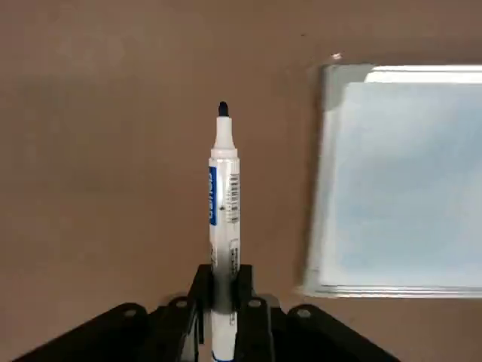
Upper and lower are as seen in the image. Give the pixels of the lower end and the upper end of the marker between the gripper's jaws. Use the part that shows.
224,361 and 224,102
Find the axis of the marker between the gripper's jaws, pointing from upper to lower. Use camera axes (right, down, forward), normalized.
x=0.00, y=1.00, z=0.08
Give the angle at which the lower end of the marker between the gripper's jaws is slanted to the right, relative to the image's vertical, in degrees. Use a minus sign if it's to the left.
0
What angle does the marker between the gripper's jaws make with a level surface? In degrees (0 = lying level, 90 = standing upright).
16°
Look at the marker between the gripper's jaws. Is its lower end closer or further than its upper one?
further
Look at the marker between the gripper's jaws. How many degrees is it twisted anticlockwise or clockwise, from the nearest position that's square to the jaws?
clockwise by 1°
